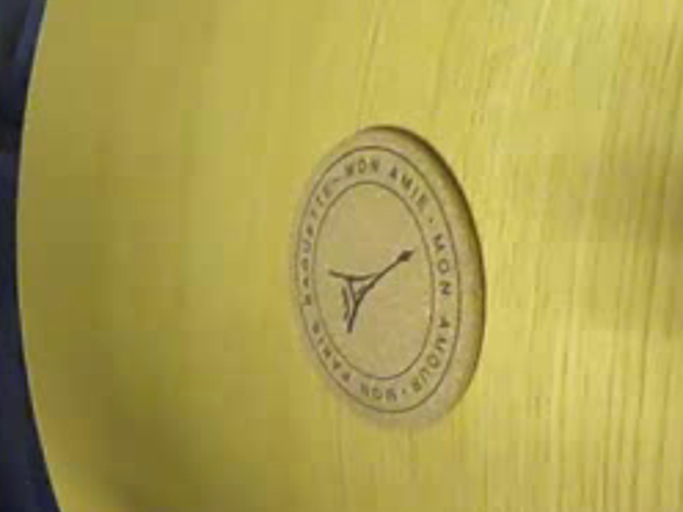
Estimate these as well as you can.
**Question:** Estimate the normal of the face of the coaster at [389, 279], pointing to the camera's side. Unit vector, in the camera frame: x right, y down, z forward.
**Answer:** x=-0.81, y=0.02, z=-0.58

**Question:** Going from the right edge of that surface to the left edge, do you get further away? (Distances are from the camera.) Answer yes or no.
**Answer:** yes

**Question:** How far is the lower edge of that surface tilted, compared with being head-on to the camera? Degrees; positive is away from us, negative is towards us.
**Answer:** 4

